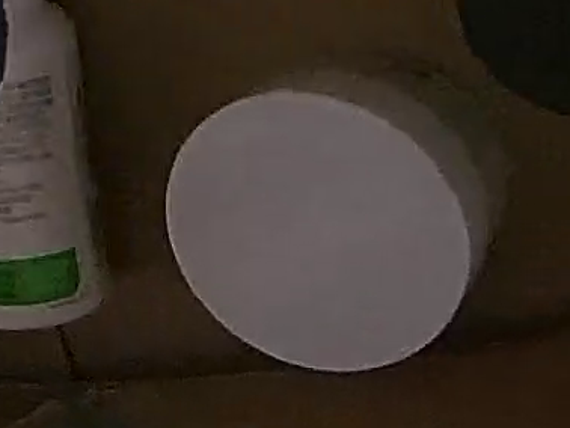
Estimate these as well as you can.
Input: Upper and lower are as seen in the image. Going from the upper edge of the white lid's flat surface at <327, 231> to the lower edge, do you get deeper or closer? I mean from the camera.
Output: deeper
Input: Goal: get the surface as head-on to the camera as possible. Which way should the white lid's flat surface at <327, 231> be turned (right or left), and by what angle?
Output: turn it 21° right
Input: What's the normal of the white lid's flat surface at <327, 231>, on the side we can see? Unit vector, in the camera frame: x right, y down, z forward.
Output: x=-0.36, y=0.41, z=-0.84
